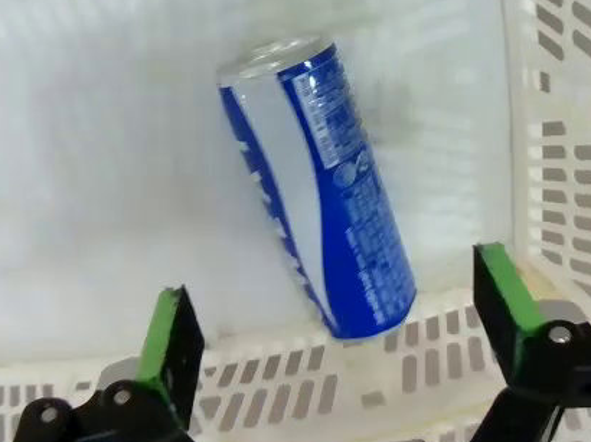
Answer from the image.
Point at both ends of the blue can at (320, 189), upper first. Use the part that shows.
(264, 45) and (377, 334)
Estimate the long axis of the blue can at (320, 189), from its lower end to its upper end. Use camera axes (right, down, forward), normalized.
(-0.35, -0.83, -0.44)
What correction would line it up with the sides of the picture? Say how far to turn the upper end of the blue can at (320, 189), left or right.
Turn it 21 degrees right.
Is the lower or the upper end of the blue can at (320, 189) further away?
Lower.
